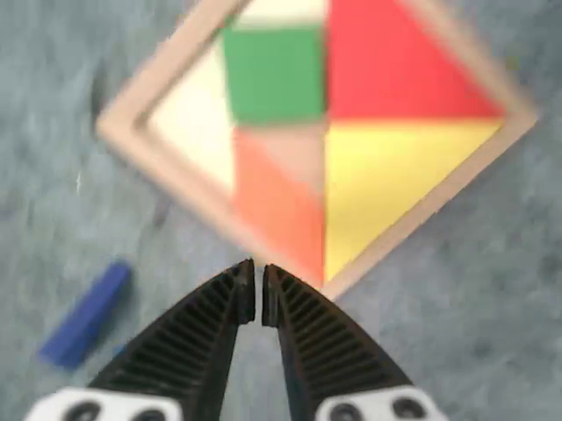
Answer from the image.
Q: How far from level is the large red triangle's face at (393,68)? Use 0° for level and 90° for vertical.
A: 1°
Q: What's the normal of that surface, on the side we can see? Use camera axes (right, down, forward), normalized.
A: (0.05, 0.30, -0.95)
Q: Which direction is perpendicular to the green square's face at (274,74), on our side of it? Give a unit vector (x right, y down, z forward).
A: (0.04, 0.29, -0.96)
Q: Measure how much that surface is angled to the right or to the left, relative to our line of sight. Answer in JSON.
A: {"direction": "right", "degrees": 2}
